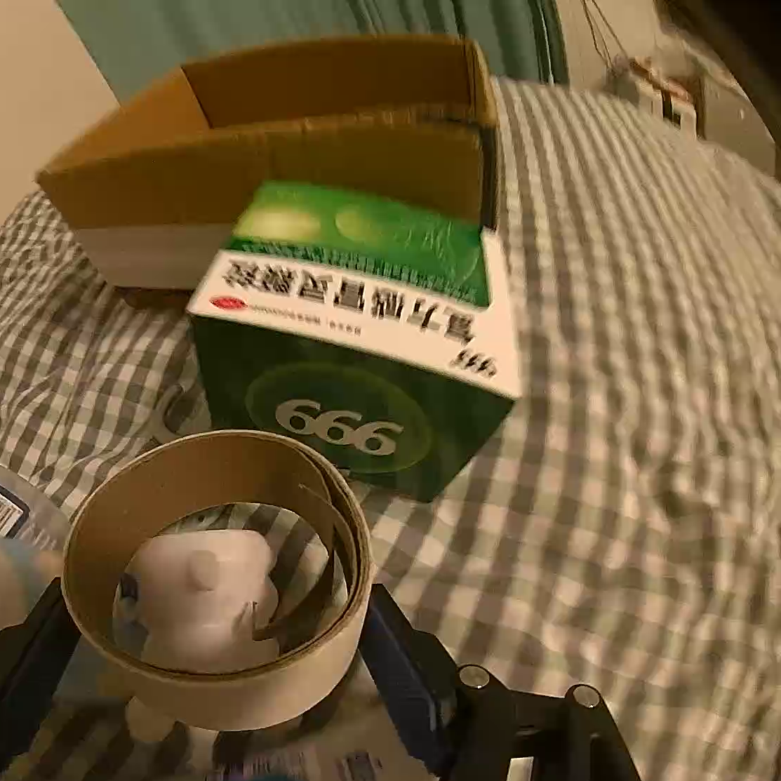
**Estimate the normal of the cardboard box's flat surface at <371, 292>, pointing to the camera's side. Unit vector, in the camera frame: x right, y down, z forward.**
[0.23, -0.54, -0.81]

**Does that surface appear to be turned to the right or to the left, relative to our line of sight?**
to the right

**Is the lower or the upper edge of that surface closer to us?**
the lower edge

